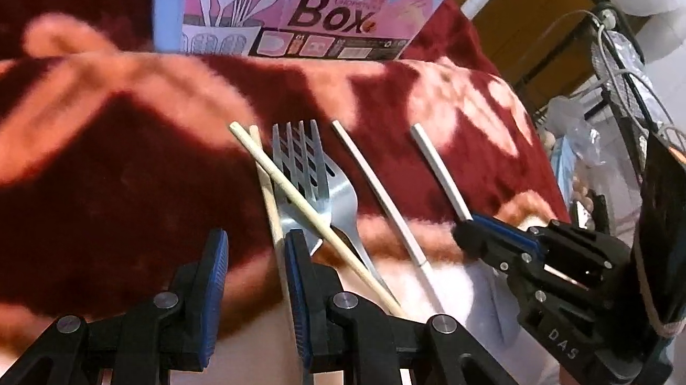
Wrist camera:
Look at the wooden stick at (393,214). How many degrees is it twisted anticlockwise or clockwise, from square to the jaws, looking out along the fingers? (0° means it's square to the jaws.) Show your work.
Ends: upper (334,120); lower (446,311)
Axis, lower to upper (right, down, forward): x=-0.52, y=-0.85, z=0.03
Fingers: x=-0.25, y=-0.37, z=0.89
Result: anticlockwise by 34°
